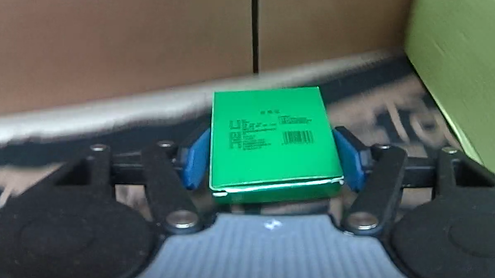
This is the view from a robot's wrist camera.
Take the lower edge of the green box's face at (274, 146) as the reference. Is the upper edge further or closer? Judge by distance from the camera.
Further.

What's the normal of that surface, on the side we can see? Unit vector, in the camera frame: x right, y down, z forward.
[-0.06, -0.45, -0.89]

